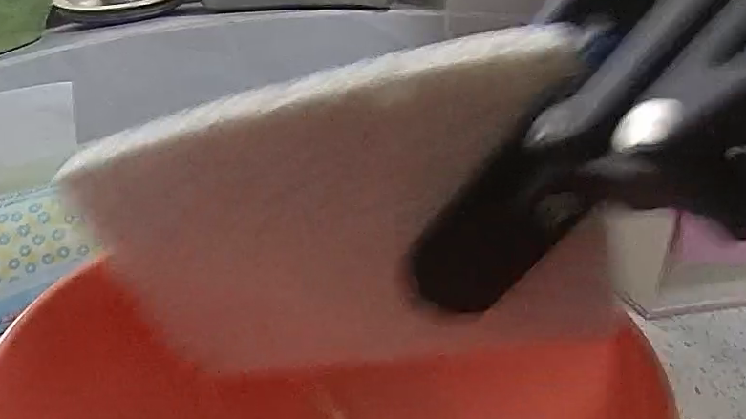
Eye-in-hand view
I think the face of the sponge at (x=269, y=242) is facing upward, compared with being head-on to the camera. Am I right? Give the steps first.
Normal (right, down, forward): (-0.14, 0.45, -0.88)
Result: Nope
